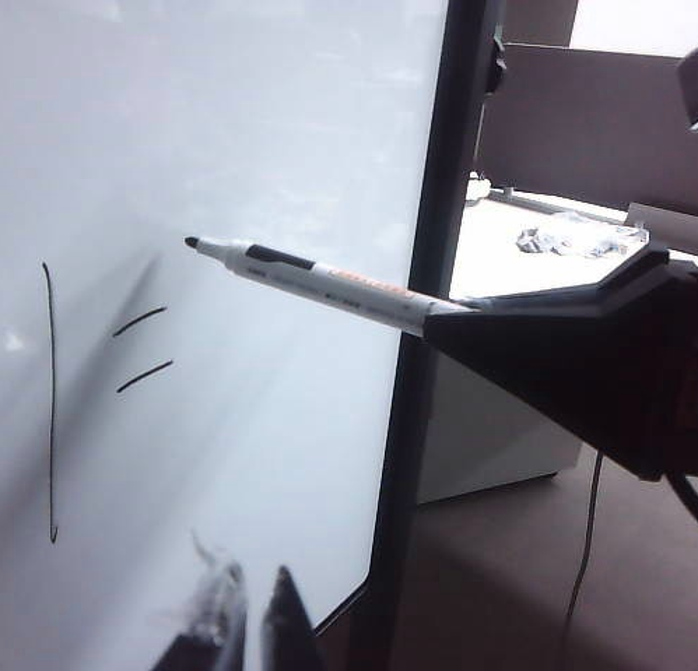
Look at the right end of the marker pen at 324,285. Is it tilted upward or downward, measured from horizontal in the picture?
Down
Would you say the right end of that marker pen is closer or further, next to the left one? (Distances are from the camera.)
Closer
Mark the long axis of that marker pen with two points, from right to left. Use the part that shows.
463,329 and 185,240
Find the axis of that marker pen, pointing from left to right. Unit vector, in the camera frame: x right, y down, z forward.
x=0.93, y=0.31, z=-0.21
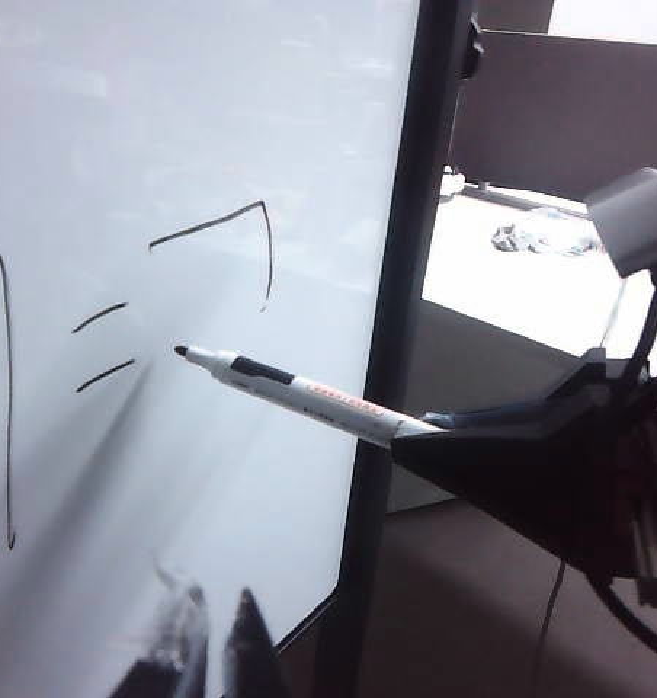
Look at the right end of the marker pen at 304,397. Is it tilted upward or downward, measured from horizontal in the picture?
Down
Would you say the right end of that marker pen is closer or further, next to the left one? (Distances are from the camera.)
Closer
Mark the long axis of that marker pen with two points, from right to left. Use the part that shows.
436,446 and 174,349
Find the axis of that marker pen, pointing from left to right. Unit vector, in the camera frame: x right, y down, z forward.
x=0.90, y=0.31, z=-0.30
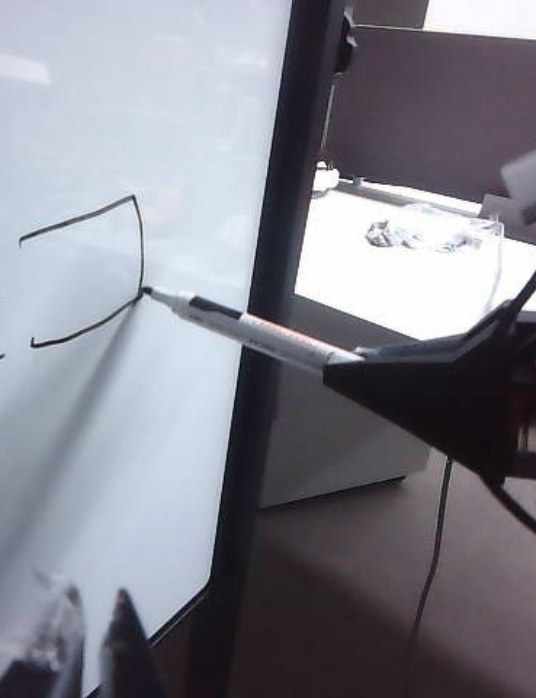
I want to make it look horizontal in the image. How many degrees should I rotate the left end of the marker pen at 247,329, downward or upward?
Turn it down by 21°
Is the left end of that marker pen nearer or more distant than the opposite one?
More distant
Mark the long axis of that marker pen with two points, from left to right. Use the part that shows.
143,288 and 355,372
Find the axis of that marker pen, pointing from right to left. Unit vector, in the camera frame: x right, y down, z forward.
x=-0.88, y=-0.36, z=0.30
